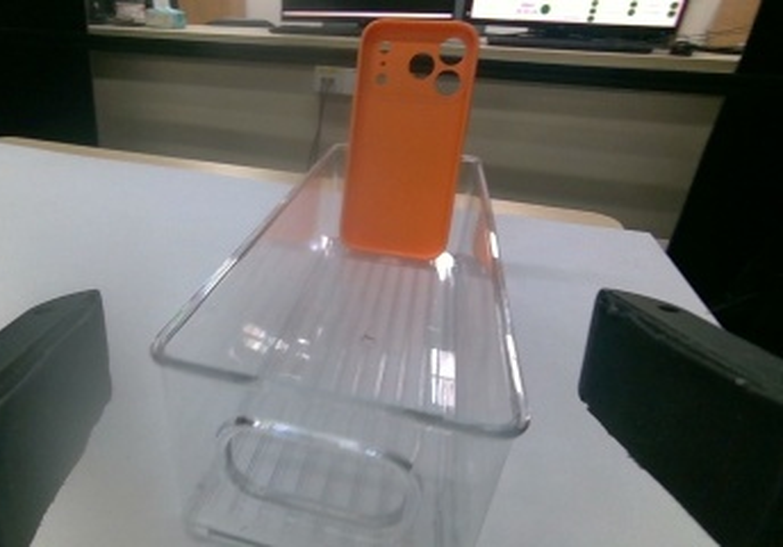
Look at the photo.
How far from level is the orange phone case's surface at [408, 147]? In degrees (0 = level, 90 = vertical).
72°.

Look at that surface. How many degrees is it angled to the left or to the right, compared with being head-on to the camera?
3° to the left.

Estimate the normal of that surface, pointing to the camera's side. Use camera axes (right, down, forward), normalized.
[-0.08, 0.18, -0.98]

